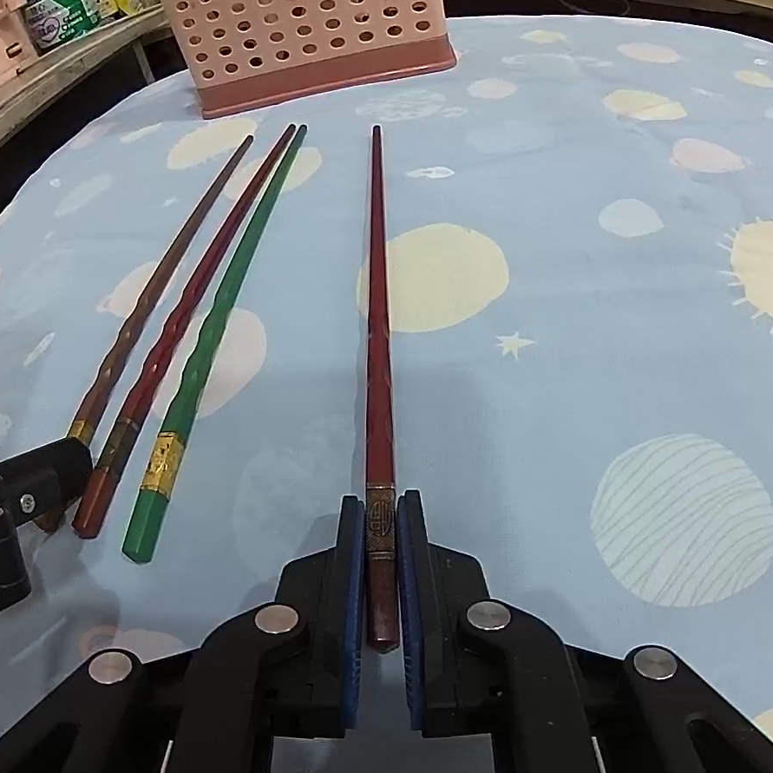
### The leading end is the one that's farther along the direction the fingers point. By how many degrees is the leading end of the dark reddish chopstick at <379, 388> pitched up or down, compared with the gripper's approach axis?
Up by 36°

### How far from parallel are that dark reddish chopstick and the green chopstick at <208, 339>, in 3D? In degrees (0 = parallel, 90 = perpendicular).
6°

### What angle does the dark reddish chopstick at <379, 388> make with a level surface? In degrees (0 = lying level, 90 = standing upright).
1°

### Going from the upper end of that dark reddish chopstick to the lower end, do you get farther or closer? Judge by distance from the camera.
Closer

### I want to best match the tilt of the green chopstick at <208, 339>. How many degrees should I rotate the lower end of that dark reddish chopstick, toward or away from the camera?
Turn it away from the camera by 2°

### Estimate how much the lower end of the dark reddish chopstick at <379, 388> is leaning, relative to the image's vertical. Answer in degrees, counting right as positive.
1

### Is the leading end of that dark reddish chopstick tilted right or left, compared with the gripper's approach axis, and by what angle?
Left by 1°

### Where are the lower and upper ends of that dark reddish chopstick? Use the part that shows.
<382, 651> and <376, 125>

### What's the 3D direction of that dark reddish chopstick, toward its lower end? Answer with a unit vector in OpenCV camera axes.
x=0.02, y=0.78, z=-0.63

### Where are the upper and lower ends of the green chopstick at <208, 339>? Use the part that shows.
<304, 125> and <133, 561>

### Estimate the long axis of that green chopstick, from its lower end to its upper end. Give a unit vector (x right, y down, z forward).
x=0.09, y=-0.79, z=0.60

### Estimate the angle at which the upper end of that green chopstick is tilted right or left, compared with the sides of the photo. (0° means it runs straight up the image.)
Right by 21°

